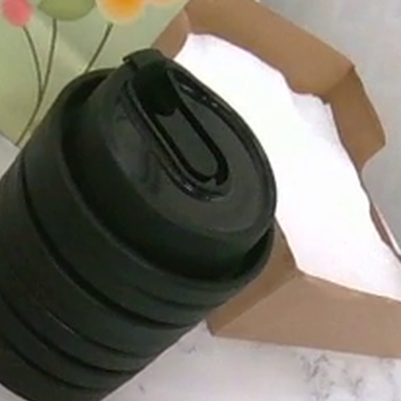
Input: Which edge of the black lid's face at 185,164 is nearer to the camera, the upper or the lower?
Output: Lower.
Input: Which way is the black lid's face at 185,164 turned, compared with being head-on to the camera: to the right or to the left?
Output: Right.
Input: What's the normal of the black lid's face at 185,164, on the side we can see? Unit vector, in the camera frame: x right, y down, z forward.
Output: [0.62, -0.54, -0.57]
